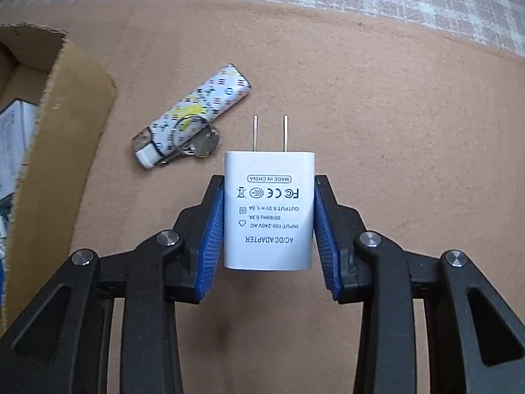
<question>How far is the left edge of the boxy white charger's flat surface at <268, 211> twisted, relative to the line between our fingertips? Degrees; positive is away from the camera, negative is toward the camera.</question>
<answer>2</answer>
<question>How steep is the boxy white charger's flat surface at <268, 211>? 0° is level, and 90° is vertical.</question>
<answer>5 deg</answer>
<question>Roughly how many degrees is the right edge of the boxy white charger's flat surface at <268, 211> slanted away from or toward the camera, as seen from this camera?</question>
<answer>toward by 2 deg</answer>
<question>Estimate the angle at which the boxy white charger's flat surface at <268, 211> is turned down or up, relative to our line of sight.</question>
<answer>down by 4 deg</answer>
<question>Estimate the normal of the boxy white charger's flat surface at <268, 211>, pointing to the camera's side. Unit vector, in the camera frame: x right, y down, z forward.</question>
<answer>[-0.06, 0.02, -1.00]</answer>
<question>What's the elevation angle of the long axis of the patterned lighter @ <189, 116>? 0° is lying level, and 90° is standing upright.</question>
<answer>1 deg</answer>
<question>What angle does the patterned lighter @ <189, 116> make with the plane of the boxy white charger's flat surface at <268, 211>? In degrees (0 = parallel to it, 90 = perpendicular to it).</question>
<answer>0 deg</answer>
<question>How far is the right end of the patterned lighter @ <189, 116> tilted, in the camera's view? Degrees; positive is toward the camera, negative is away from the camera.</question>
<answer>5</answer>
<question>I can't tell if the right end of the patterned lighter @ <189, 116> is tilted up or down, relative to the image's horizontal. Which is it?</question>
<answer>up</answer>
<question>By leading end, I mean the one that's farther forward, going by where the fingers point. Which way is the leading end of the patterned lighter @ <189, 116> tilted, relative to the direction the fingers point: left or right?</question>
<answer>right</answer>
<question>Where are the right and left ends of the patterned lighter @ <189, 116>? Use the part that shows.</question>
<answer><243, 75> and <136, 158></answer>
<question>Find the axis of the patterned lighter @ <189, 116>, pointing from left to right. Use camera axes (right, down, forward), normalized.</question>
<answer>[0.78, -0.62, -0.06]</answer>
